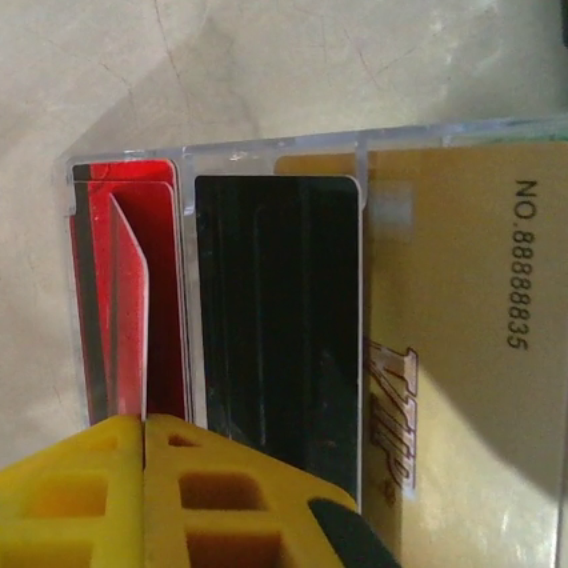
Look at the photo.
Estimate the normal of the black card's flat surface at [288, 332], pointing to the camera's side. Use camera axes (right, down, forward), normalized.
[-0.66, 0.19, -0.72]

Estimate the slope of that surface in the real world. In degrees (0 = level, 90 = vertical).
61 deg

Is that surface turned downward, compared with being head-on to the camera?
yep

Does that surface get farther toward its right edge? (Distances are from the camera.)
nope

